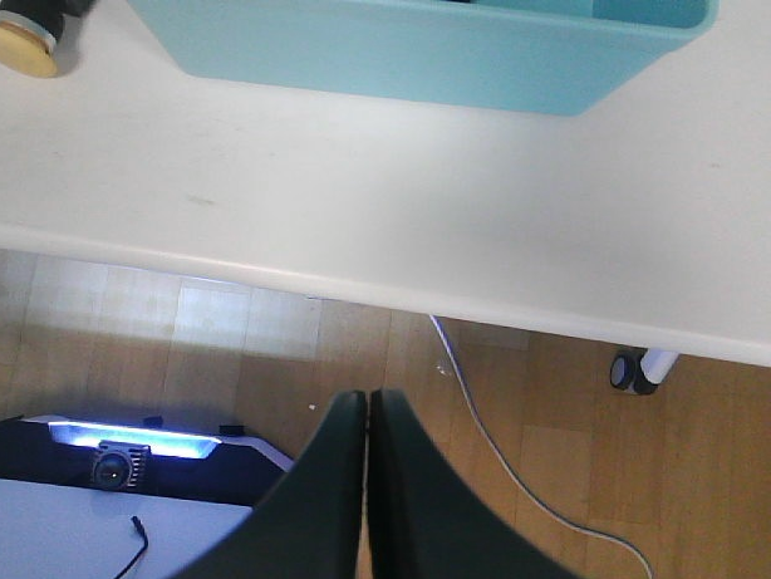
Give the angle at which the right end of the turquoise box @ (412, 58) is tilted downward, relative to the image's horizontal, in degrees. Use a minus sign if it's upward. 3
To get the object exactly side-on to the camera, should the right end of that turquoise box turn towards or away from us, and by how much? Turn it 4° away from us
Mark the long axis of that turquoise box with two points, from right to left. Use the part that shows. (704, 70) and (134, 44)
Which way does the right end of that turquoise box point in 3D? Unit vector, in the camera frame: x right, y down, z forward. (0.99, 0.08, -0.07)
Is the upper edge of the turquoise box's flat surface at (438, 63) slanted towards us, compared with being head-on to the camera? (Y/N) Y
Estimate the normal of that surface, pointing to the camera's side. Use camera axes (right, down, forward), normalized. (-0.09, 1.00, -0.02)
